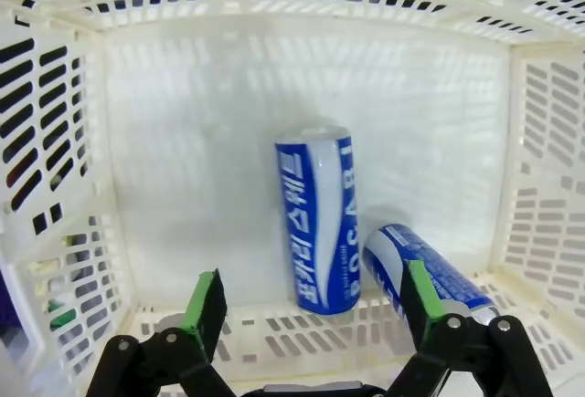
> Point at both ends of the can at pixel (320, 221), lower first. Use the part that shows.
(330, 314) and (309, 128)
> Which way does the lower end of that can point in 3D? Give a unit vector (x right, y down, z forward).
x=0.13, y=0.94, z=0.31
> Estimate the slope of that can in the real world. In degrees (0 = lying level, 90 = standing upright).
0 degrees
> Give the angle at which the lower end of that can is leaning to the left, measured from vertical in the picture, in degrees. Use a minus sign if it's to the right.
-6
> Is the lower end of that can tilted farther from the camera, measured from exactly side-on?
yes
